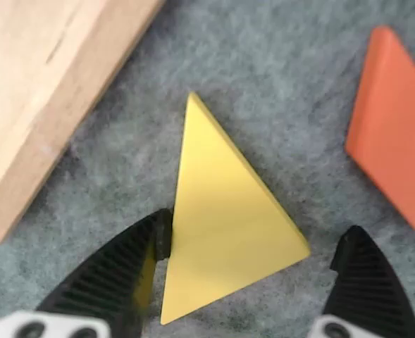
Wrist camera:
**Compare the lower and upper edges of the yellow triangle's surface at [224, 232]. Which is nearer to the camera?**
Upper.

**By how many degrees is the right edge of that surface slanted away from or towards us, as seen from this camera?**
Towards by 2 degrees.

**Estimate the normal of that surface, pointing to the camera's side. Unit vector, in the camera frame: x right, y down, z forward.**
x=-0.07, y=0.41, z=-0.91

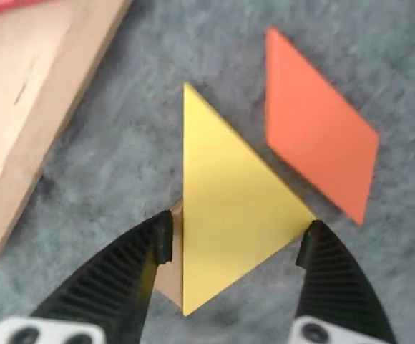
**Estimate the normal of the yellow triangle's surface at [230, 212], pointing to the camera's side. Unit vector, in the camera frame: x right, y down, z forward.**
x=0.05, y=0.35, z=-0.94

